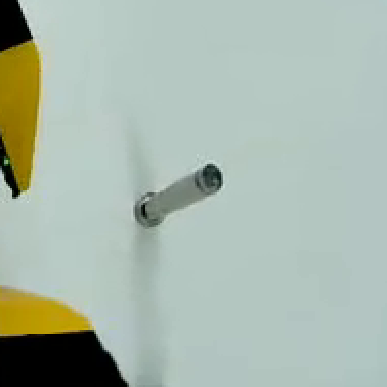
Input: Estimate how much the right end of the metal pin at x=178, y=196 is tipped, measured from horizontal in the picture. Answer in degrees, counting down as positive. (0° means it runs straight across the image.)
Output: -27
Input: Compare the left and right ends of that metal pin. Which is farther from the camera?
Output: the left end
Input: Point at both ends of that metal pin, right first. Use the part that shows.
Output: x=221, y=174 and x=134, y=217
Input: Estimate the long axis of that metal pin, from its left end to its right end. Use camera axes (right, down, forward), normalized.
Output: x=0.51, y=-0.23, z=-0.83
